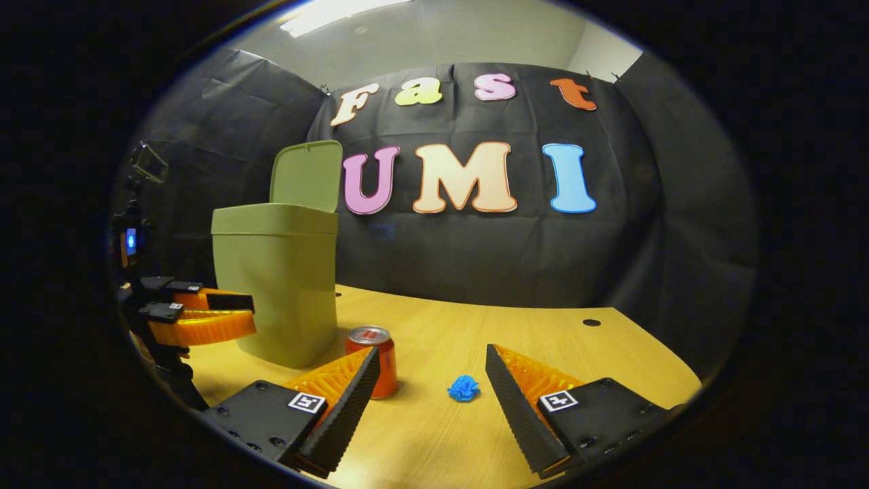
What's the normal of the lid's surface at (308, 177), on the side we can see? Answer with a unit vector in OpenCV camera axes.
[0.09, 0.19, -0.98]
